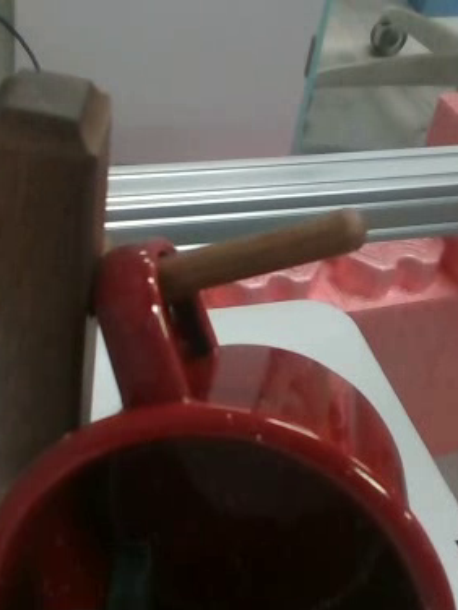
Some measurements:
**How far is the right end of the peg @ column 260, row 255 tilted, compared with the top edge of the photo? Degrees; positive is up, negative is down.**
14

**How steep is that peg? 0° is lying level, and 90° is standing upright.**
33 deg.

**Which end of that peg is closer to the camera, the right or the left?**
The right end.

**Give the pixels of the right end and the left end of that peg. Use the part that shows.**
column 365, row 228 and column 158, row 280

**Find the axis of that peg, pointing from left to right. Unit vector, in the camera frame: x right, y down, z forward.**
[0.93, -0.21, -0.31]

